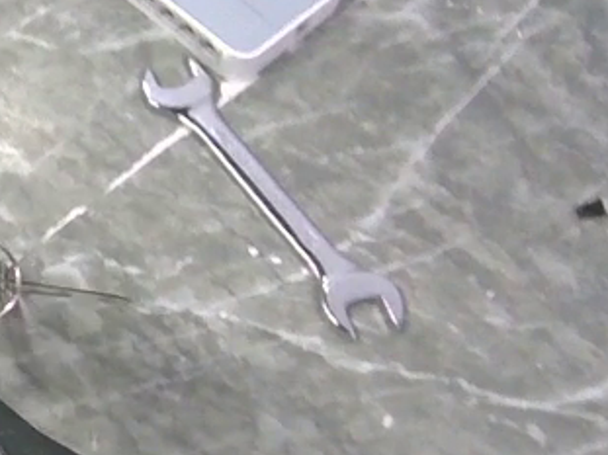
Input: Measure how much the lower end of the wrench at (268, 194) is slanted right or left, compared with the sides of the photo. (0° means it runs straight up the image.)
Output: Right by 40°.
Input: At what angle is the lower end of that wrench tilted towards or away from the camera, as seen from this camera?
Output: Towards the camera by 16°.
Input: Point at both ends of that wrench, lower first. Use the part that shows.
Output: (386, 337) and (158, 62)
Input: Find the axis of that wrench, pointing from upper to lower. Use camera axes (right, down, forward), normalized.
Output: [0.58, 0.78, -0.22]
